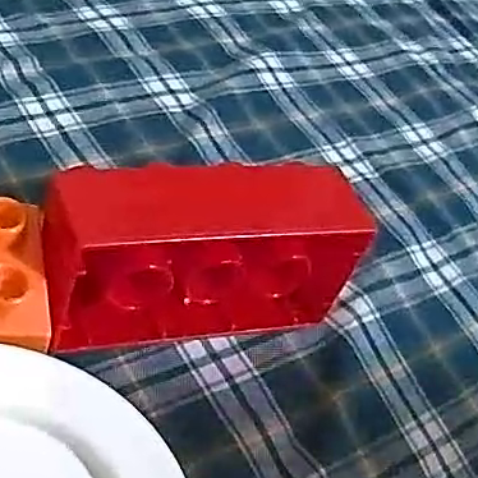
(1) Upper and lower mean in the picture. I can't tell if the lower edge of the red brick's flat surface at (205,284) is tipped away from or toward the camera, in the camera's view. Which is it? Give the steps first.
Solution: Normal (right, down, forward): (0.37, 0.71, -0.60)
Result: away from the camera
